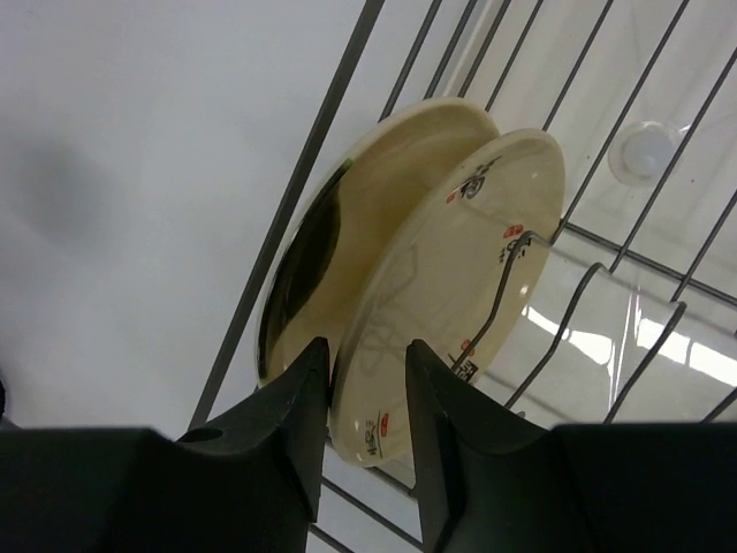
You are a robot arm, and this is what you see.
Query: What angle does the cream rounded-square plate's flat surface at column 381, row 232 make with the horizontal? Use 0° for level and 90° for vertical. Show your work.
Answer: Normal (right, down, forward): x=0.60, y=0.40, z=-0.69
Up: x=-0.34, y=0.06, z=-0.94
Result: 62 degrees
